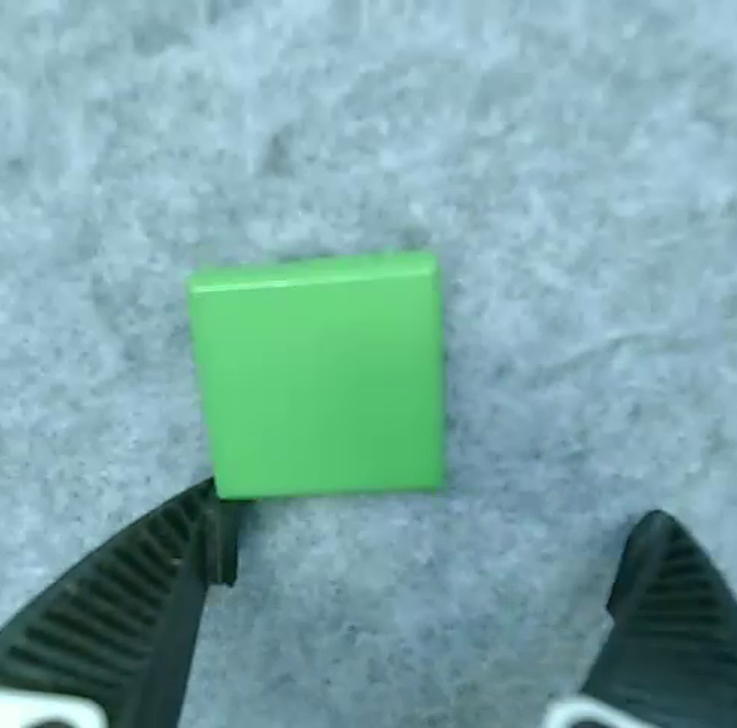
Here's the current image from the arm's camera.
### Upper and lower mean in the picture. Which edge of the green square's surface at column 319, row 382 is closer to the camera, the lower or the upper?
upper

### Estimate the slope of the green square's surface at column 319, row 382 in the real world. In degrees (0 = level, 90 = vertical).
2°

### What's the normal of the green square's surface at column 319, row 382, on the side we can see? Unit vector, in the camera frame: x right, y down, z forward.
[0.05, 0.36, -0.93]

